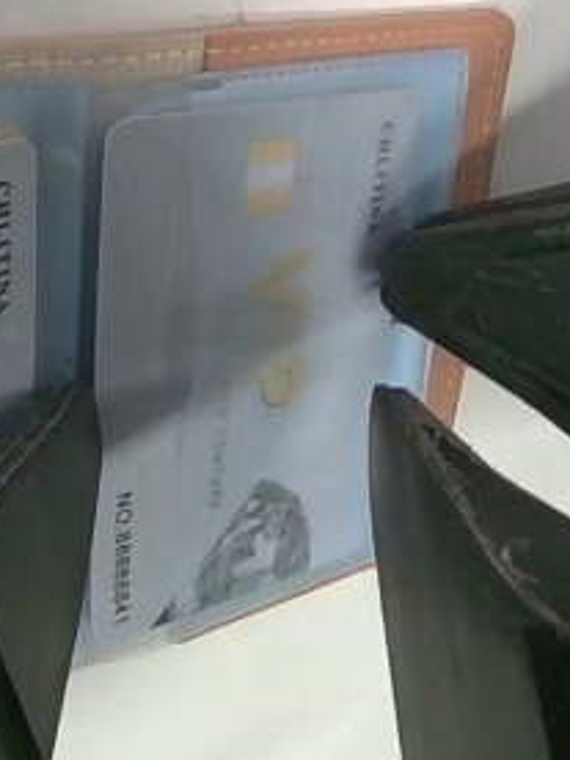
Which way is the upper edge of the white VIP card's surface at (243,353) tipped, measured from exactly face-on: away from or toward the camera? toward the camera
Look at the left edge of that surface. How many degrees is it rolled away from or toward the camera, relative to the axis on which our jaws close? toward the camera by 35°
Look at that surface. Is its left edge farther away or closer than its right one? closer
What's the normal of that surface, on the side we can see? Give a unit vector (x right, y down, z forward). x=0.57, y=0.45, z=-0.69
